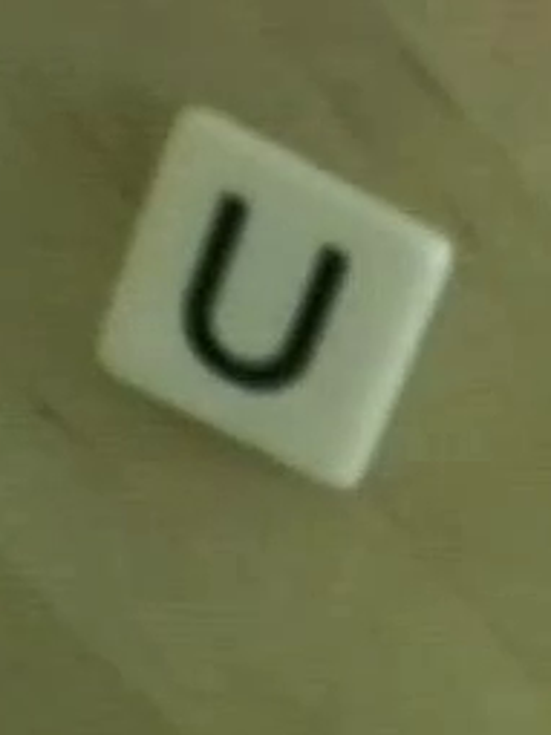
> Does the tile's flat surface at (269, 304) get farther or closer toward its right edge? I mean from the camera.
Closer
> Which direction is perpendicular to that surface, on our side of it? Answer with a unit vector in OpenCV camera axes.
(-0.26, 0.12, -0.96)
